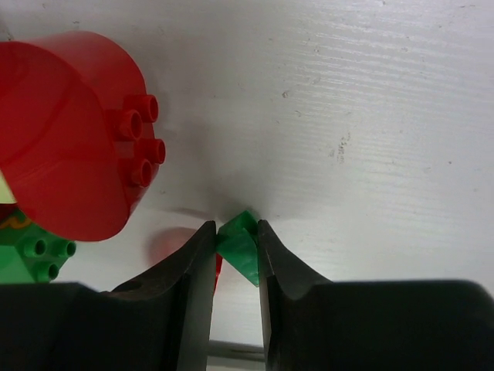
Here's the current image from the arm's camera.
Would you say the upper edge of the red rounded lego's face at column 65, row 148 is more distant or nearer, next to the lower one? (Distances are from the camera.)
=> nearer
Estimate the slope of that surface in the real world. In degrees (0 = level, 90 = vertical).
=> 1 degree
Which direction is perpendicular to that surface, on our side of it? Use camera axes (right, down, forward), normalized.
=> x=-0.06, y=0.51, z=-0.86
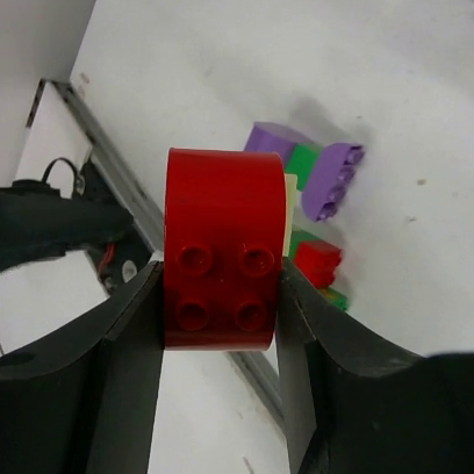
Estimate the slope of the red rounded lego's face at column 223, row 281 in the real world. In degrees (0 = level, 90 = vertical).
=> 51 degrees
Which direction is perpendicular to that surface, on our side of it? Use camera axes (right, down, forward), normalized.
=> x=0.08, y=0.32, z=-0.94
